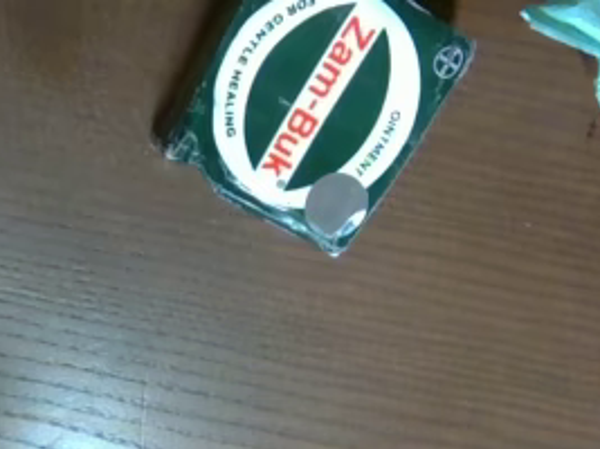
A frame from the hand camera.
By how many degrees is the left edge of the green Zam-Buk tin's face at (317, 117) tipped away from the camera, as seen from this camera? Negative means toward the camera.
-14
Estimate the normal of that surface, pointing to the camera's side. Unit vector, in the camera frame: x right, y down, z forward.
[0.22, 0.25, -0.94]
